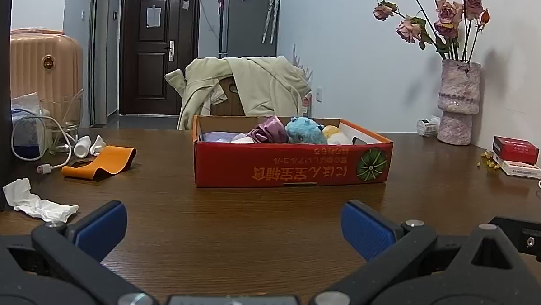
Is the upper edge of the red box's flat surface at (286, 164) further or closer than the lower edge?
closer
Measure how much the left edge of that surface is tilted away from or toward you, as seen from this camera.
toward by 15°
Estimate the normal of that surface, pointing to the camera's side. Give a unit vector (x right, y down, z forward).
[0.20, 0.33, -0.92]
